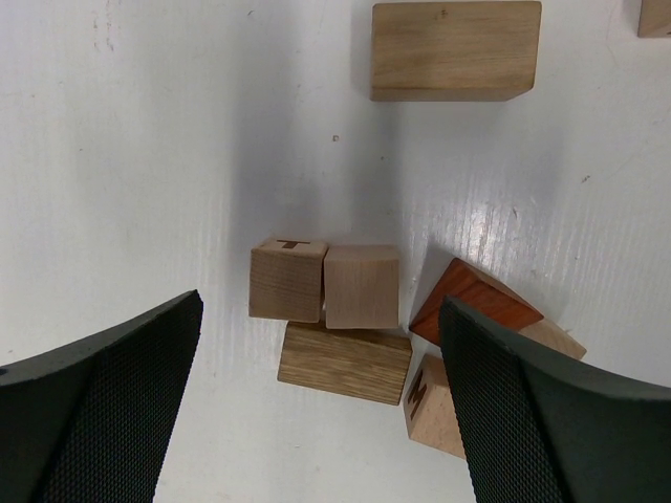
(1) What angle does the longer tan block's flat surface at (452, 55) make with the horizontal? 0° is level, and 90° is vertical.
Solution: 3°.
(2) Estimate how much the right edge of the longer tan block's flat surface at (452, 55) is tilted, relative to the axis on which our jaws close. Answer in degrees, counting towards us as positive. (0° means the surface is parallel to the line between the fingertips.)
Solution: 4
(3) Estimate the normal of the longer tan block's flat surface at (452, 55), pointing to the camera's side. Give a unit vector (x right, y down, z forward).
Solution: (-0.07, 0.26, -0.96)
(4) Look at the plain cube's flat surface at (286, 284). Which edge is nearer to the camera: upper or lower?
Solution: Upper.
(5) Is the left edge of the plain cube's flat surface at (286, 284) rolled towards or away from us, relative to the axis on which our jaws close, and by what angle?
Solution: 2° away.
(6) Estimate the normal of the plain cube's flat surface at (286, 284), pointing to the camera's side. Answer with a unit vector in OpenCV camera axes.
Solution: (-0.05, 0.20, -0.98)
